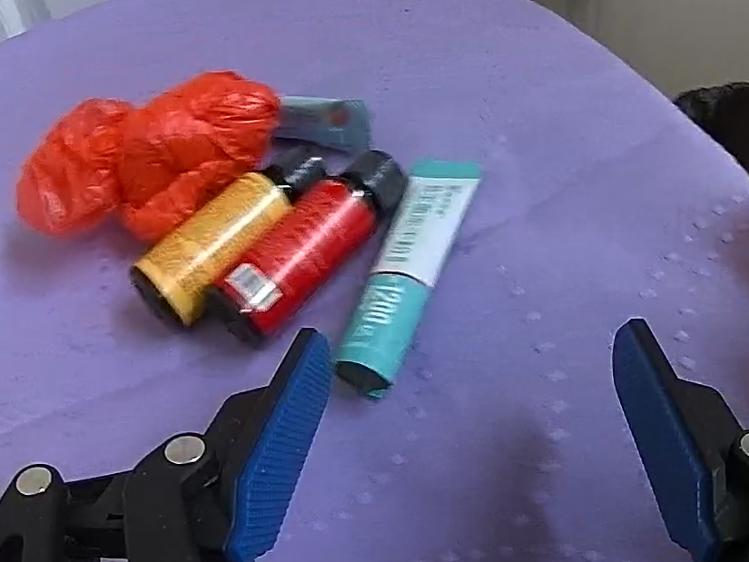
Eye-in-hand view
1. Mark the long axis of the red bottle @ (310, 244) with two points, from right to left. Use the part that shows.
(396, 162) and (227, 327)
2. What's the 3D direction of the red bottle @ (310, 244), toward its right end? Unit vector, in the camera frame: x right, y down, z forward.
(0.59, -0.66, 0.45)
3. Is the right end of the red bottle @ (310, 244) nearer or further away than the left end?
Further away.
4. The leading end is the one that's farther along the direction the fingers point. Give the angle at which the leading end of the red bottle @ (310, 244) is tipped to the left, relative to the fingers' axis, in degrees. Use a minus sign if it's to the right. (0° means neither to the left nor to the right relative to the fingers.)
-33
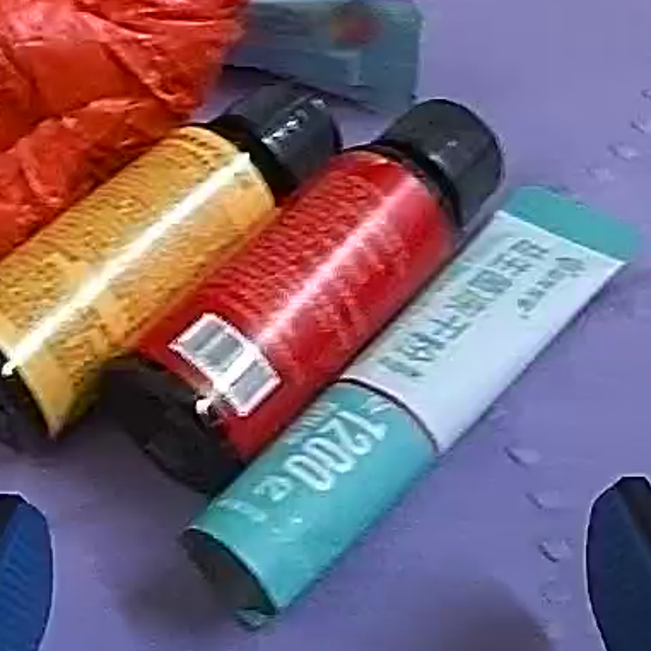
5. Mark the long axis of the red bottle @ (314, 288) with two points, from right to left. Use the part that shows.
(482, 121) and (145, 453)
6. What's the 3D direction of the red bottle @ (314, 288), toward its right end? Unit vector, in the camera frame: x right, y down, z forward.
(0.59, -0.61, 0.54)
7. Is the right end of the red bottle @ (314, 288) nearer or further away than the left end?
Further away.
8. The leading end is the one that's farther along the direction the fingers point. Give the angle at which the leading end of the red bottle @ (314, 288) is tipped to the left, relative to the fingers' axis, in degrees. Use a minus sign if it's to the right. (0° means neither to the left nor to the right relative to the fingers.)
-41
